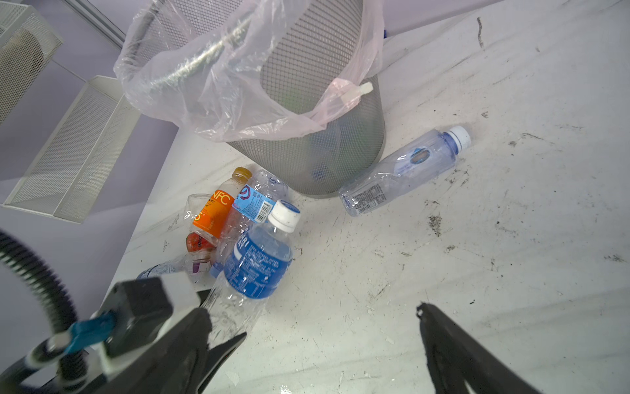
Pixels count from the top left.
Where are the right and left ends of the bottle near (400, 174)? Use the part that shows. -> (467, 132) and (344, 207)
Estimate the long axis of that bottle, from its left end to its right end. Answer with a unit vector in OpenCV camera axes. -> x=0.85, y=-0.50, z=-0.16
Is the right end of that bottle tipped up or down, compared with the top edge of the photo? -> up
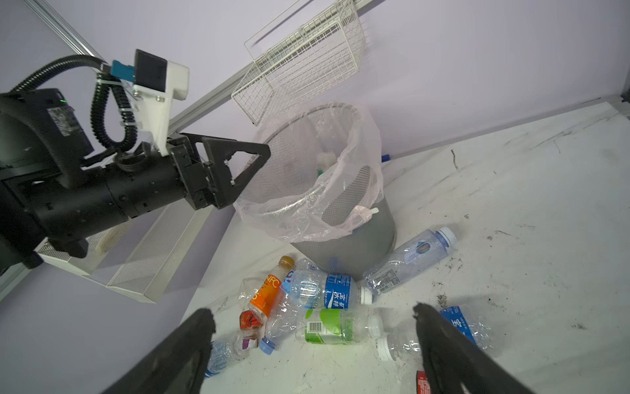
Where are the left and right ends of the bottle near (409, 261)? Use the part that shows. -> (368, 287) and (452, 232)
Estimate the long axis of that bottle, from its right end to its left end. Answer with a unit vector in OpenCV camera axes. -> x=-0.83, y=0.55, z=0.07
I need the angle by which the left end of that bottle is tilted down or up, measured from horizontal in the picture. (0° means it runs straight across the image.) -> 34 degrees down
